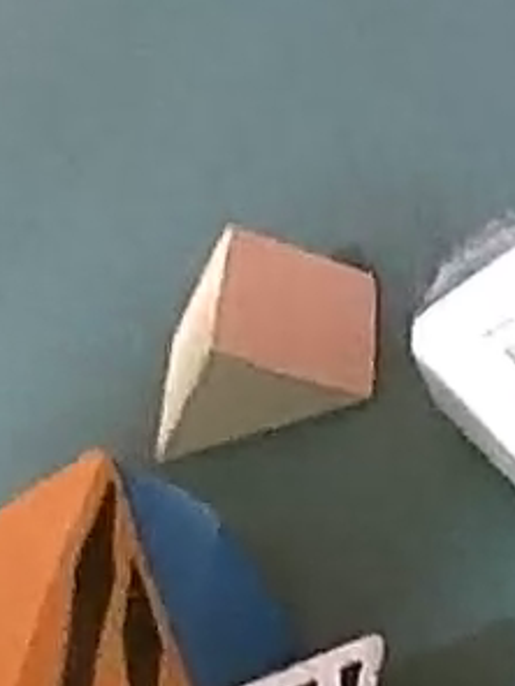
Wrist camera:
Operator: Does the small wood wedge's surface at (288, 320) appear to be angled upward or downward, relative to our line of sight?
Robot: Up
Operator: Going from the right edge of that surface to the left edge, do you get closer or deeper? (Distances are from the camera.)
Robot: Closer
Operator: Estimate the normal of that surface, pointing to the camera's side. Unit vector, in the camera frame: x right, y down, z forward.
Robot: [0.34, -0.66, -0.67]
